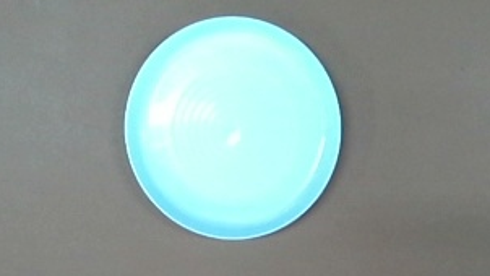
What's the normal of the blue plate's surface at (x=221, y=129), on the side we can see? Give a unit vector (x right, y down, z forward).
(-0.05, -0.01, -1.00)
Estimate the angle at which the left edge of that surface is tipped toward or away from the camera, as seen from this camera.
Away by 5 degrees
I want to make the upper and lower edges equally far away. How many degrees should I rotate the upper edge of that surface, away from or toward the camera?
Turn it toward the camera by 2 degrees
